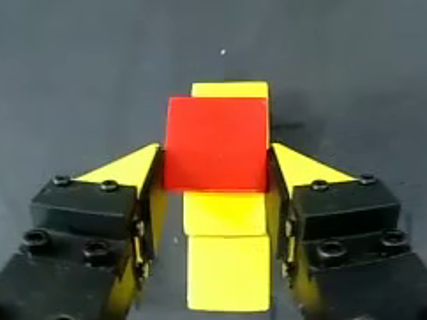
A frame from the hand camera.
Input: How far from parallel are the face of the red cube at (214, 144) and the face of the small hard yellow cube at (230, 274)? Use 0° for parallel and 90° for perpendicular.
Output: 4 degrees.
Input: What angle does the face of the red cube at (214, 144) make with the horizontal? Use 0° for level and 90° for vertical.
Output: 3 degrees.
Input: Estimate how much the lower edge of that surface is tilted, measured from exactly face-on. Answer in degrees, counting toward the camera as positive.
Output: 6
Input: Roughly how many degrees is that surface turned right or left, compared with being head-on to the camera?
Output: 5 degrees left.
